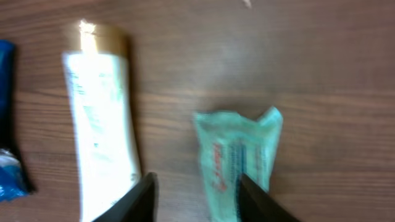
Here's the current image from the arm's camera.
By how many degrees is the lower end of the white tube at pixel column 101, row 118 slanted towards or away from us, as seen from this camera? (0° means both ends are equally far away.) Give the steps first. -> Ends: lower column 114, row 214; upper column 88, row 21
Axis, upper to lower (right, down, forward): [0.03, 0.98, 0.22]
Result: Away by 15 degrees
